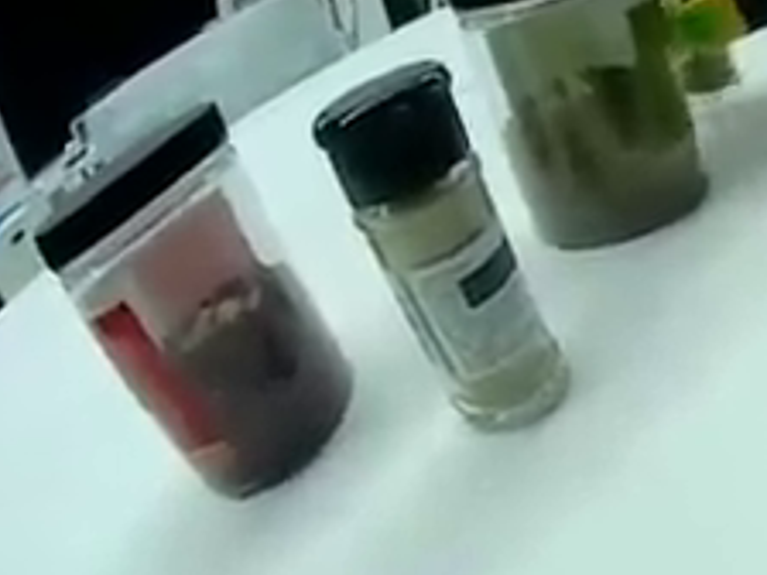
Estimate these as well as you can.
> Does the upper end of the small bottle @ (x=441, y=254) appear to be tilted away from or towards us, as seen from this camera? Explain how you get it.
Ends: upper (x=367, y=80); lower (x=528, y=423)
Axis, lower to upper (right, down, forward): x=-0.46, y=-0.81, z=-0.38
Result: Towards us
